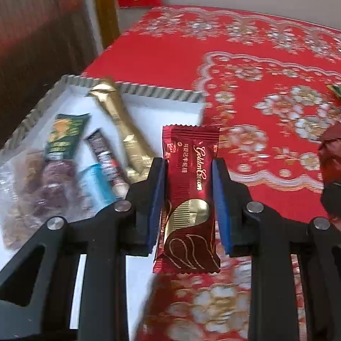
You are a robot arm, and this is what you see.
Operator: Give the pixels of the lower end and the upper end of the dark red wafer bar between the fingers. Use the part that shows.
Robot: [186, 274] and [189, 125]
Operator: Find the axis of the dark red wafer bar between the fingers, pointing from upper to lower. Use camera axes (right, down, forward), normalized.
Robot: (-0.05, 0.96, -0.29)
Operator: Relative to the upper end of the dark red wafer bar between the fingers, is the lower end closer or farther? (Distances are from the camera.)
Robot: Closer
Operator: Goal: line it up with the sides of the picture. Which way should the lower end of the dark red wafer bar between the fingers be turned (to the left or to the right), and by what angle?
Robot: Turn it to the right by 1°
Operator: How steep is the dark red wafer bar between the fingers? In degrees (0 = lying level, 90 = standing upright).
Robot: 14°
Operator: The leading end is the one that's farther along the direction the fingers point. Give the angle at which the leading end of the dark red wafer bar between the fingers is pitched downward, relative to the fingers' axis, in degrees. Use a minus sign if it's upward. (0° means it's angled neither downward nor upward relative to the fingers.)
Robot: -42
